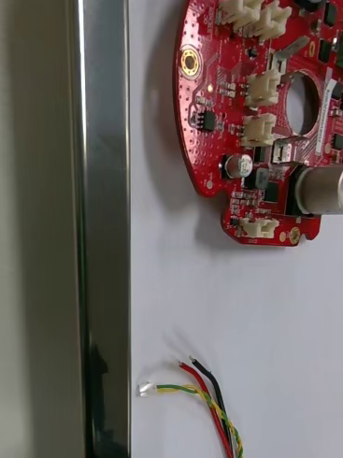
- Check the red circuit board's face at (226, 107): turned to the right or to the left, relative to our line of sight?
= Right.
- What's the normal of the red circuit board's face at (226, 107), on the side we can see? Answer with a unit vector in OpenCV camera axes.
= (0.54, 0.03, -0.84)
